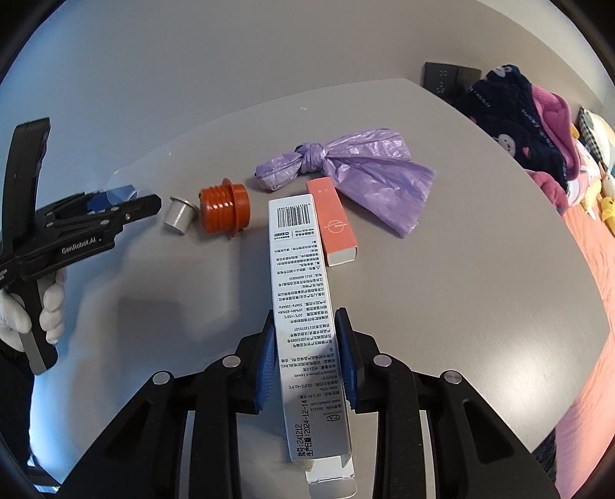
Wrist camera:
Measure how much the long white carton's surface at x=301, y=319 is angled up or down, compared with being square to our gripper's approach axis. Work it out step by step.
Normal (right, down, forward): [-0.09, -0.49, -0.87]
Fingers: [0.00, -0.22, 0.98]
Result: up by 42 degrees
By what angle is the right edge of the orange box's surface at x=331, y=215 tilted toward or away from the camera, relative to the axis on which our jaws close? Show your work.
Normal (right, down, forward): [-0.13, -0.48, -0.86]
Line between the fingertips: [1.00, 0.00, 0.00]
Result: toward by 8 degrees
